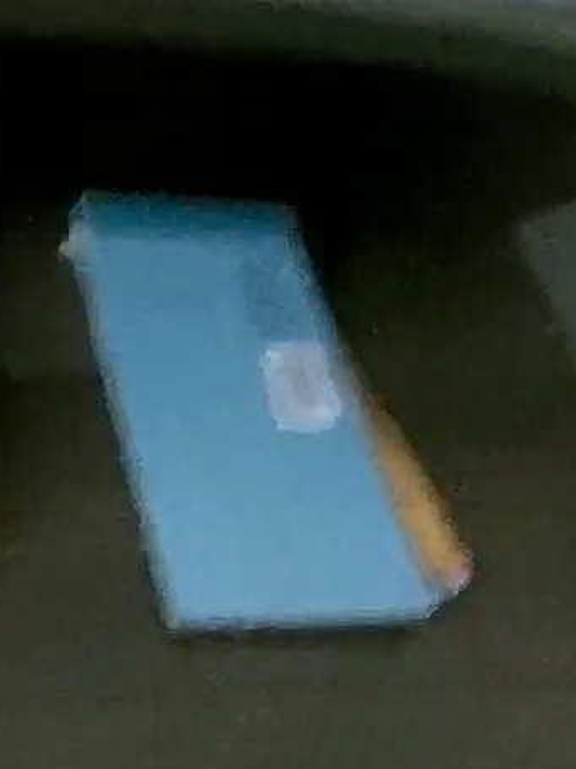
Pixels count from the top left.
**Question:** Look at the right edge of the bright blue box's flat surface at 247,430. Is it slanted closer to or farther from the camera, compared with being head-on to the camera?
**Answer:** farther

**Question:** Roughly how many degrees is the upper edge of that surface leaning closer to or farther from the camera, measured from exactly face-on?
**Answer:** farther by 45°

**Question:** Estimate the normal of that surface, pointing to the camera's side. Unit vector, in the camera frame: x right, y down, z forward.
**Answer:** x=0.28, y=-0.71, z=-0.64

